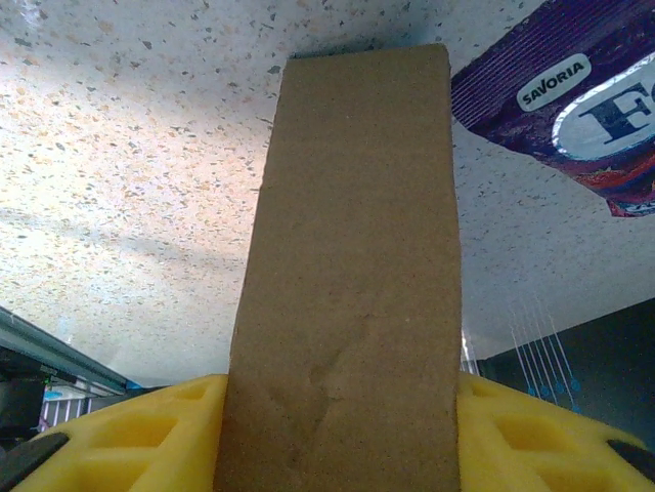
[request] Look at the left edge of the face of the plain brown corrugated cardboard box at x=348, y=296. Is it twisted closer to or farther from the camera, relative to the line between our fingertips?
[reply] farther
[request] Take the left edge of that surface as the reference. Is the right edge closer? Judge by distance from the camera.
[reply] yes
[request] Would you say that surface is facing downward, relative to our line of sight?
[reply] no
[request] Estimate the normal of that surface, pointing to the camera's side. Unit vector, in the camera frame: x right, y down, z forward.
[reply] (-0.19, -0.38, -0.90)
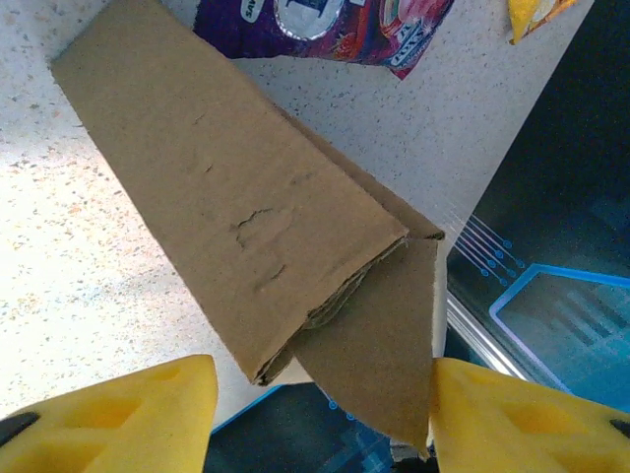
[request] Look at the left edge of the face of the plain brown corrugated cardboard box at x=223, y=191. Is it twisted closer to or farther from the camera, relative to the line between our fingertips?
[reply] farther
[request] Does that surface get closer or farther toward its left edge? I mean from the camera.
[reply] farther
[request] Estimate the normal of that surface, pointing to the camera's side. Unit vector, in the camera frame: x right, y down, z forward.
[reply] (-0.33, -0.28, -0.90)
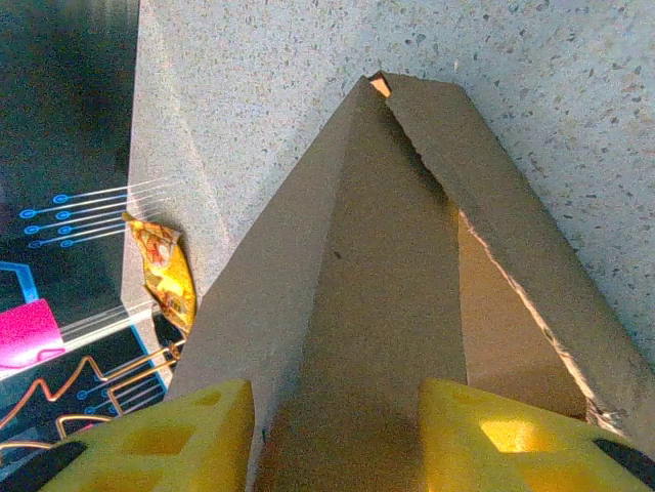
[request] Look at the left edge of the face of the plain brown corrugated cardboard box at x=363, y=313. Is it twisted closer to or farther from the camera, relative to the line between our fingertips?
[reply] closer
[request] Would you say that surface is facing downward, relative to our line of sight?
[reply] no
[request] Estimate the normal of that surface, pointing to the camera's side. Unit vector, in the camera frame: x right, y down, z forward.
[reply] (0.51, -0.45, -0.73)
